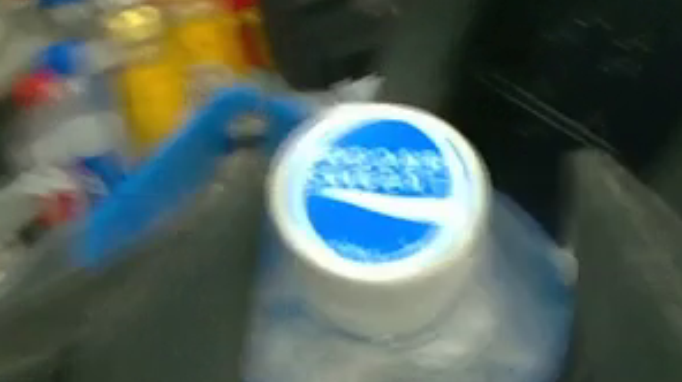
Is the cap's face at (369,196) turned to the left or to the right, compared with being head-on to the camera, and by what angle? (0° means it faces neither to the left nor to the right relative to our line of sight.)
Left by 4°
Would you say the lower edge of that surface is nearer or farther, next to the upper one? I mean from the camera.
Nearer
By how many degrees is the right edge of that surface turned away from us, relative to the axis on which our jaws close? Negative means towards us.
2
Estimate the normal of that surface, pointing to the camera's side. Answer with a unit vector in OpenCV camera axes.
x=-0.09, y=-0.42, z=-0.90
